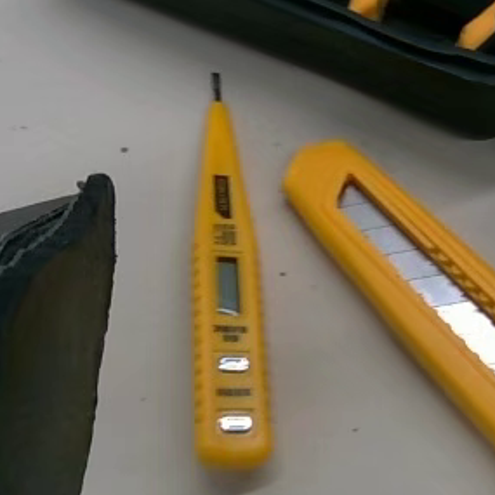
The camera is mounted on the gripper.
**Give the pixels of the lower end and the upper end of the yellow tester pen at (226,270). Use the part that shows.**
(234,469) and (219,73)

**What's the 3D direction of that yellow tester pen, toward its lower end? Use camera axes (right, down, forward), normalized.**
(0.05, 0.83, -0.56)

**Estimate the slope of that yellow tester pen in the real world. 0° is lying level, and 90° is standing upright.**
2°

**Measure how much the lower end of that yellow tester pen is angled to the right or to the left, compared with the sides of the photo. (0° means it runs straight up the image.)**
Right by 2°

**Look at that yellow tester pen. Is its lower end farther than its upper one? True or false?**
False

